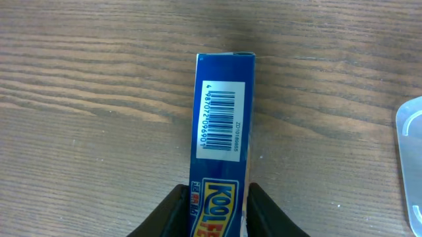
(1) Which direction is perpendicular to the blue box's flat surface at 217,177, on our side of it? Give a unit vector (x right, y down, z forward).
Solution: (-0.15, -0.17, -0.97)
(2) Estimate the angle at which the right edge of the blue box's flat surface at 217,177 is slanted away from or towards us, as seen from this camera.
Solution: Towards us by 7°
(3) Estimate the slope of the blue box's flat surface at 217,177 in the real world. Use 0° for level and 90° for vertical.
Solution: 3°
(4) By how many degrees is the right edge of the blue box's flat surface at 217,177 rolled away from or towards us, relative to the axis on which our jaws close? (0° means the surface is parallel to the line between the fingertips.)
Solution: Towards us by 9°
